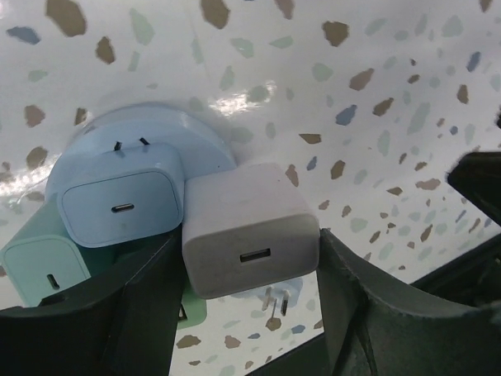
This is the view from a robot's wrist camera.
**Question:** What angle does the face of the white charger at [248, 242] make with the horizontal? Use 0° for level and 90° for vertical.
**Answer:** 13°.

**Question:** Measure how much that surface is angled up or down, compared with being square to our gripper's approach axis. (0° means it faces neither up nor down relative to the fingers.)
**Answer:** 31° up.

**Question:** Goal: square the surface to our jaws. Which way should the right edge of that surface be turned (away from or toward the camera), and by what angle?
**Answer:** Turn it 11° toward the camera.

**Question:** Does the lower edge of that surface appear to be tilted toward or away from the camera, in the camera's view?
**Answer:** Away.

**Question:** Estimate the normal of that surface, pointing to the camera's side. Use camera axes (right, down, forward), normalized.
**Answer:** (0.15, 0.32, -0.94)

